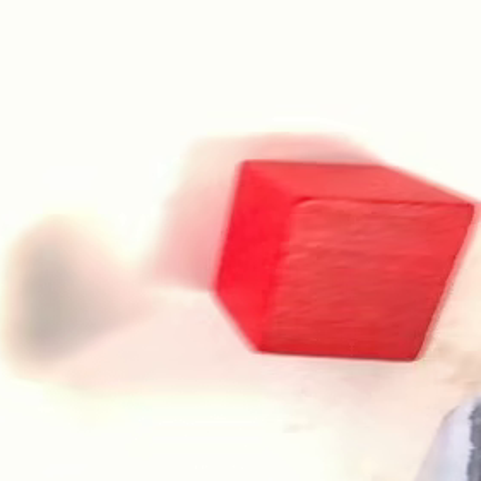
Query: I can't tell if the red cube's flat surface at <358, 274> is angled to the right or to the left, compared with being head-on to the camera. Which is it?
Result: Right
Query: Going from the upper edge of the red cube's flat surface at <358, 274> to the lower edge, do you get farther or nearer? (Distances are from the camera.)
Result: Farther
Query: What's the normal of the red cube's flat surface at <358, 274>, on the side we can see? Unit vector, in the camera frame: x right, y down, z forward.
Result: [0.30, 0.30, -0.90]
